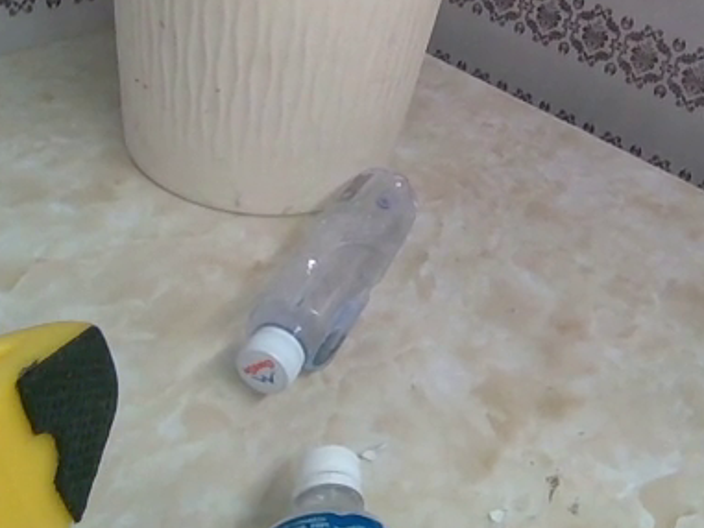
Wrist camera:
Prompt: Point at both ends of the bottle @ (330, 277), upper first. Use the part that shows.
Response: (400, 175) and (254, 389)

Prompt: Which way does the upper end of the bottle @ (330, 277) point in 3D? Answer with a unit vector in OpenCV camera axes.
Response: [0.40, -0.61, 0.68]

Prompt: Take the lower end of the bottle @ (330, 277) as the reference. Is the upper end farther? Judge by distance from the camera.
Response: Yes

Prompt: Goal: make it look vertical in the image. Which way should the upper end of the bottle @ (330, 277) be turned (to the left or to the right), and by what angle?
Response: Turn it left by 34°

